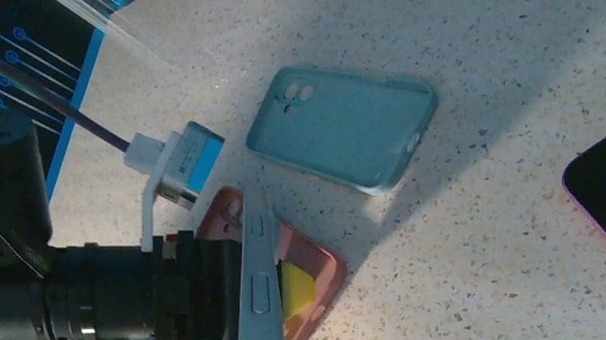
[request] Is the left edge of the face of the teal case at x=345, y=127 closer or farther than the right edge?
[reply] Farther
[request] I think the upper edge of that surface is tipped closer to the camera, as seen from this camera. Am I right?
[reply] Nope
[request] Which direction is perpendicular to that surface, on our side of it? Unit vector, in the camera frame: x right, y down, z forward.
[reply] x=-0.60, y=-0.41, z=-0.69
